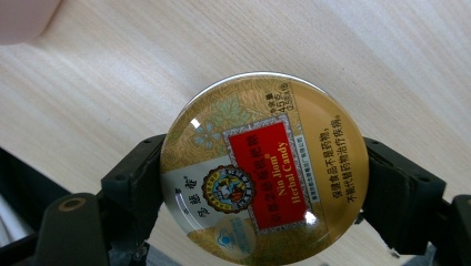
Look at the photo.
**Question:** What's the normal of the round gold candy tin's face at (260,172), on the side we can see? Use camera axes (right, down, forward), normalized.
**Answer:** (-0.05, 0.20, -0.98)

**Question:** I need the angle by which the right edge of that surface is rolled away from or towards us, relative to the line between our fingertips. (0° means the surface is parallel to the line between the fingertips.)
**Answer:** Towards by 3°

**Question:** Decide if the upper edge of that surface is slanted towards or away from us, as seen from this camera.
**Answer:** Towards

